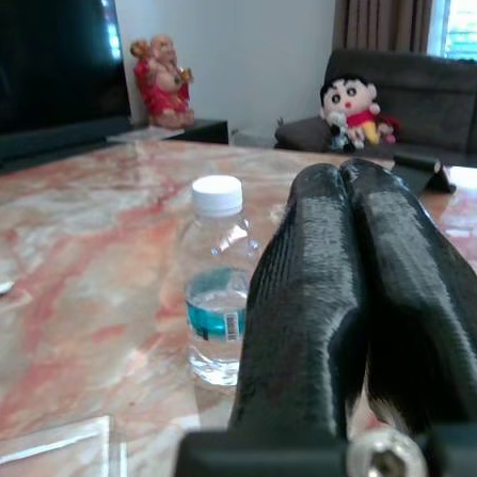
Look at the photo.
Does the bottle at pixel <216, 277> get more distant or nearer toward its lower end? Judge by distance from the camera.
more distant

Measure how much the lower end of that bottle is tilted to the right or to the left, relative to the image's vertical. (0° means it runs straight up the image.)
left by 2°

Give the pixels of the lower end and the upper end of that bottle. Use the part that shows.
<213, 385> and <219, 175>

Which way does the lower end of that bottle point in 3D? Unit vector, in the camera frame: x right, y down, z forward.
(-0.04, 0.96, 0.28)

